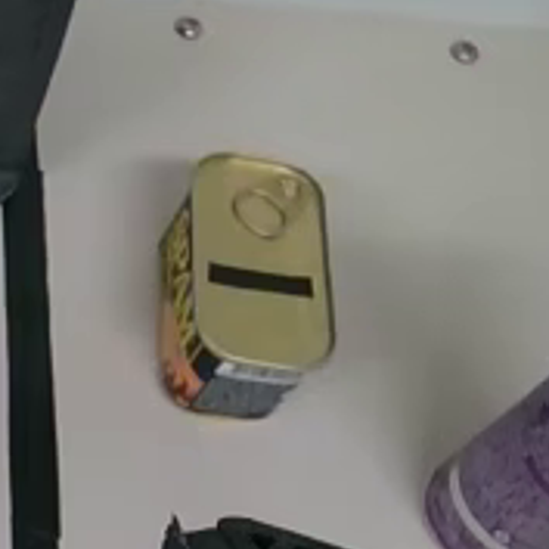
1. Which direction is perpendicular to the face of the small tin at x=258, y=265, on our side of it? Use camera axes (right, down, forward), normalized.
x=0.33, y=-0.56, z=-0.76
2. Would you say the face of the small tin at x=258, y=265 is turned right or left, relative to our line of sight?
right
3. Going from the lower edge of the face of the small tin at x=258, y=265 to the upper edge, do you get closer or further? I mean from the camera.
further
